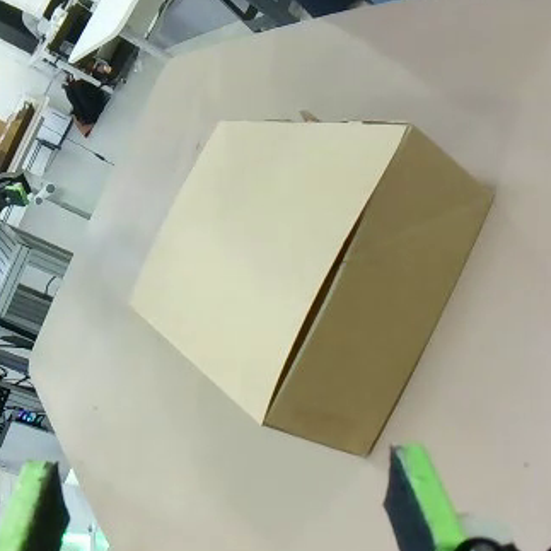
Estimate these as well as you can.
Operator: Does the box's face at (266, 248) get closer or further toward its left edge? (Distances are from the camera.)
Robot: Further.
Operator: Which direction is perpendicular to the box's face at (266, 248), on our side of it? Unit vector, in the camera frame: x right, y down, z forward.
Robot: (-0.74, -0.37, -0.56)
